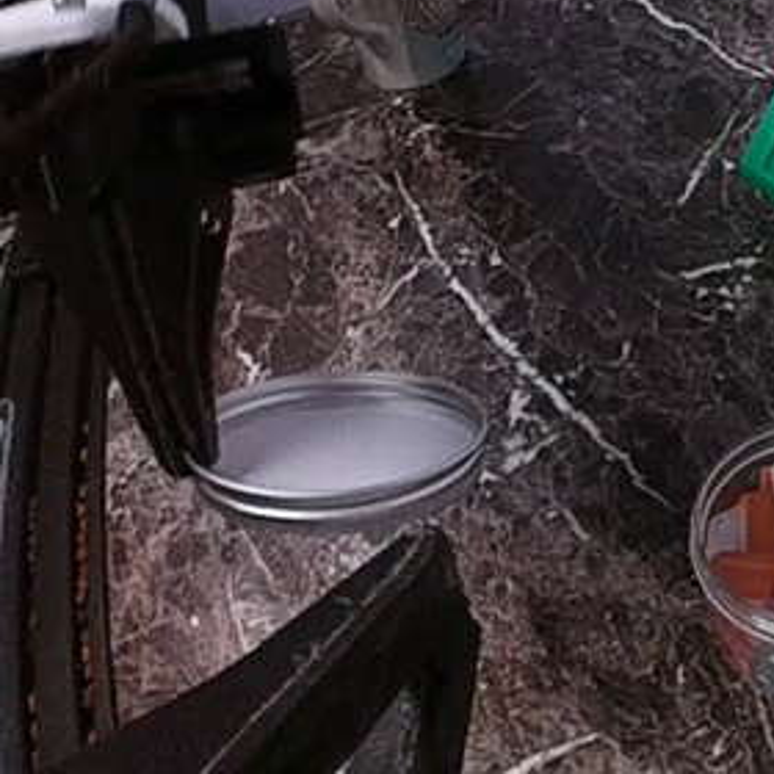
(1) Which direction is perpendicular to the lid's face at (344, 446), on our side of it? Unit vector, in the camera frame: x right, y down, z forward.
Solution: x=-0.14, y=-0.90, z=-0.42
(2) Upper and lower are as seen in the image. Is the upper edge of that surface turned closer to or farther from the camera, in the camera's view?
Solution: Farther from the camera.
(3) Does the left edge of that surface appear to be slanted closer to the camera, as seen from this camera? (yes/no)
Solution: No.
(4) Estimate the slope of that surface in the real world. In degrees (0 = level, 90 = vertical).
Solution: 24 degrees.
